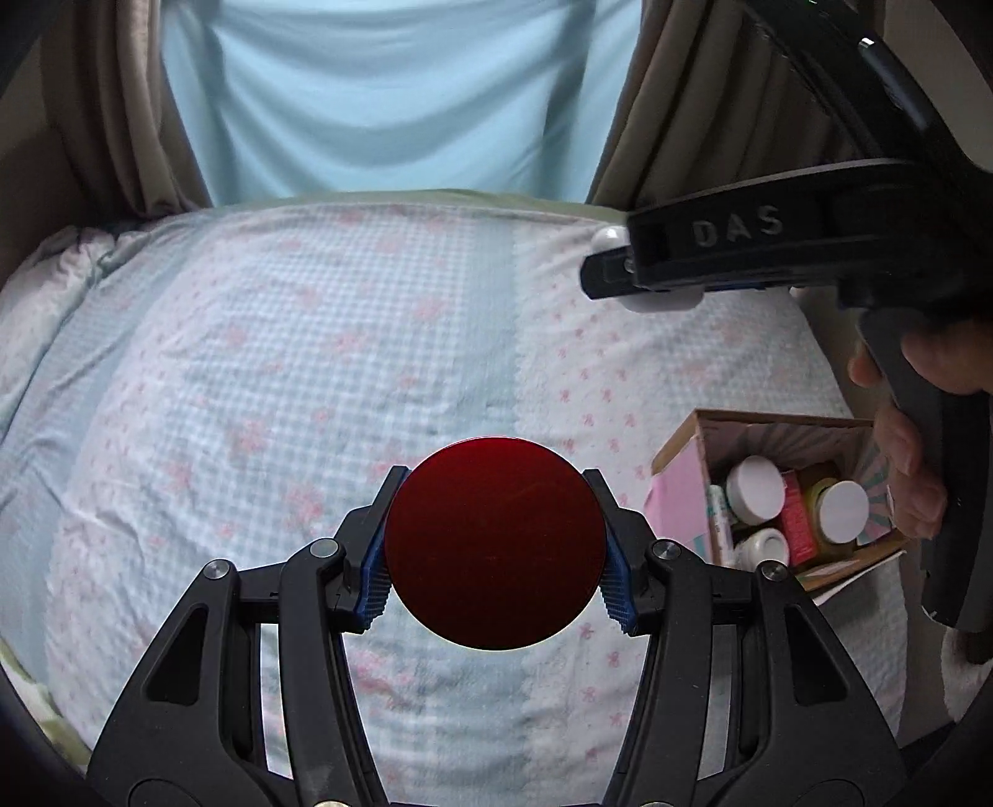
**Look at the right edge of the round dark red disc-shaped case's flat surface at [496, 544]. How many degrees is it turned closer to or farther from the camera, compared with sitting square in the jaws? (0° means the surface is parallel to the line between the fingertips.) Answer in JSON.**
{"direction": "farther", "degrees": 3}

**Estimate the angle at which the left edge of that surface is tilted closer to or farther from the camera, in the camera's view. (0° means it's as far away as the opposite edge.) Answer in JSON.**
{"direction": "closer", "degrees": 4}

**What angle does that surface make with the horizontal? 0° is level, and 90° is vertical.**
12 degrees

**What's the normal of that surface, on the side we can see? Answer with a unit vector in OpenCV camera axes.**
[0.06, -0.36, -0.93]

